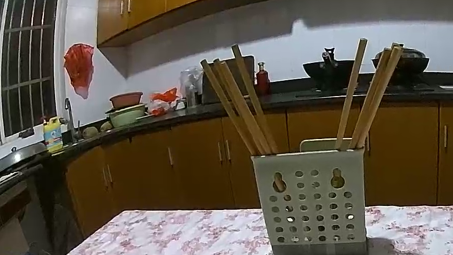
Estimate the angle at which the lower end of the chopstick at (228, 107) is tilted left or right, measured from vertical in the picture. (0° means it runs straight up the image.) Right by 29°.
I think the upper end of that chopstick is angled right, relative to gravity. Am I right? No.
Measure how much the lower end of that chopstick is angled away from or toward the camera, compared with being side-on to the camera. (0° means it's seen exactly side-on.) Away from the camera by 3°.
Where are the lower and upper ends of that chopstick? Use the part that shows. (256, 155) and (203, 59)
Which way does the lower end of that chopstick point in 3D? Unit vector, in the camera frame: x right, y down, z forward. (0.53, 0.84, 0.10)
